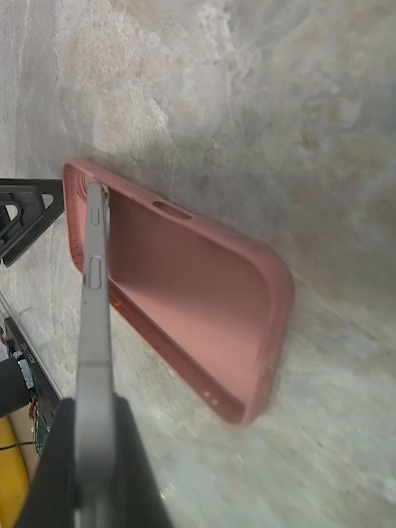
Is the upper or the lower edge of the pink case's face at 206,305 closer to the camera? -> The upper edge.
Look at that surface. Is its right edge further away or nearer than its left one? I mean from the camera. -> Nearer.
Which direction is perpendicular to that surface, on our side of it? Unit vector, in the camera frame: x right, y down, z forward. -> [-0.72, 0.28, -0.63]
